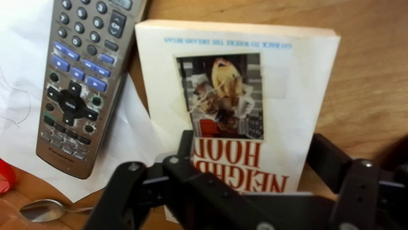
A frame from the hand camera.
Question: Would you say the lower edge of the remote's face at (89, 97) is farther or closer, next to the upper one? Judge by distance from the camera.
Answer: Farther

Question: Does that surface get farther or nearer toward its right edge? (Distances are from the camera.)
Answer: Nearer

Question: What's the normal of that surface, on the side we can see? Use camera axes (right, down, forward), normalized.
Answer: (-0.23, 0.47, -0.85)

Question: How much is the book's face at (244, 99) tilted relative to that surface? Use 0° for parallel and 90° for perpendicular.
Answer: 4 deg

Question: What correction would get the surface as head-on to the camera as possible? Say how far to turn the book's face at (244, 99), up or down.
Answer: Turn it 28 deg up

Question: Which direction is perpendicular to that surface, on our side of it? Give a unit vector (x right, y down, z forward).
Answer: (-0.25, 0.53, -0.81)

